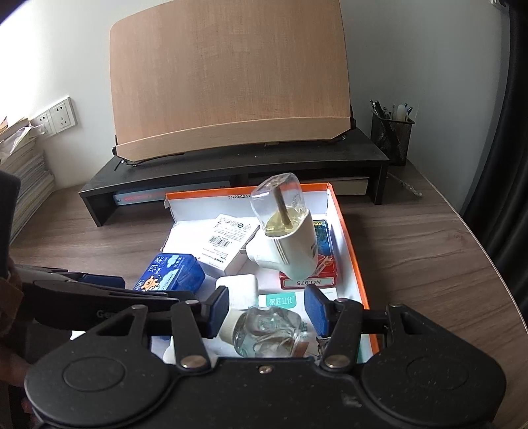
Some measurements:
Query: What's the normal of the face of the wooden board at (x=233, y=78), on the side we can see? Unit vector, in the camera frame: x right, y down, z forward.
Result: (-0.03, 0.39, -0.92)
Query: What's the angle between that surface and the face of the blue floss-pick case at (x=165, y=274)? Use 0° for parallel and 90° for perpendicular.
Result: 74 deg
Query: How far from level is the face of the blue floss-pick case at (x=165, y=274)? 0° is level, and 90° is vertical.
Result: 5 deg
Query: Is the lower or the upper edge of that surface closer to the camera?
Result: lower
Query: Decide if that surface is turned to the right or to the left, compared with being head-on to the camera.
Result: left
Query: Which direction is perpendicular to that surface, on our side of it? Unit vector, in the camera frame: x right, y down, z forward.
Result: (-0.18, -0.77, -0.61)
